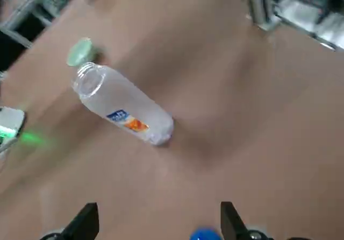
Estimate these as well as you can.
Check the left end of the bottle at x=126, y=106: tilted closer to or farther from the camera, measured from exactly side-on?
Closer

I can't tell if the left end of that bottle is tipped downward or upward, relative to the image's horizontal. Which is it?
Up

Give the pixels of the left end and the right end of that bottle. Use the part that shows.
x=77, y=69 and x=169, y=139

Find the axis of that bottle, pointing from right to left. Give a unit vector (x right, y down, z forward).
(-0.50, -0.46, -0.74)

